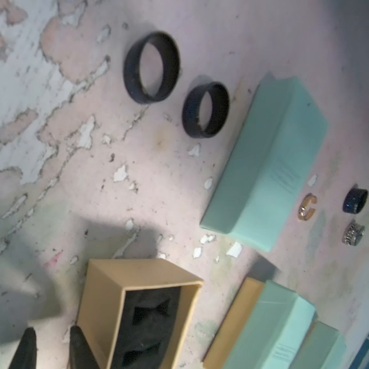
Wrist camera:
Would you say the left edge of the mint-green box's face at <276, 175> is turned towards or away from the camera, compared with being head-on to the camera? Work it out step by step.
Normal (right, down, forward): [0.78, 0.18, -0.60]
Result: Towards the camera
